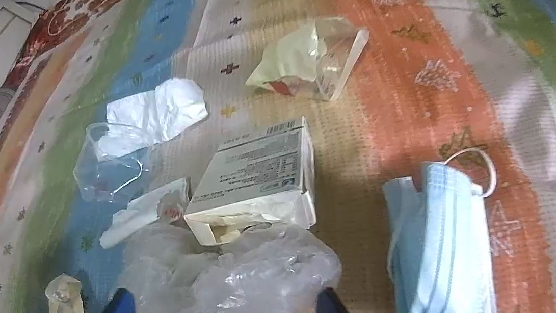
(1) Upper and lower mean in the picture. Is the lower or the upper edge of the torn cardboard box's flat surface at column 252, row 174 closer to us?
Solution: lower
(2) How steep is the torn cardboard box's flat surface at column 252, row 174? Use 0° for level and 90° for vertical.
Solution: 28 degrees
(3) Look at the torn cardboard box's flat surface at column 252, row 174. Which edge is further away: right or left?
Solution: left
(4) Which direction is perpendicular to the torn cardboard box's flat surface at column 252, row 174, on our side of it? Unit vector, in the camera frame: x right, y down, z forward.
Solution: [-0.33, -0.86, -0.40]
